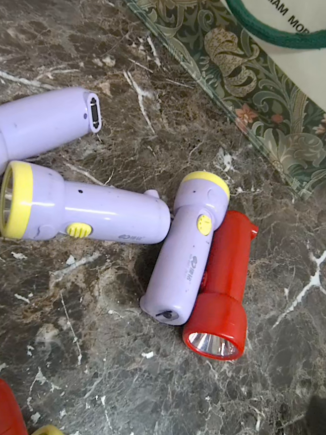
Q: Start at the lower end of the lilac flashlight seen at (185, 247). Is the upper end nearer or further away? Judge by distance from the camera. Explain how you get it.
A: Ends: upper (210, 172); lower (161, 322)
Axis, lower to upper (right, down, forward): (0.32, -0.77, 0.55)
Result: Further away.
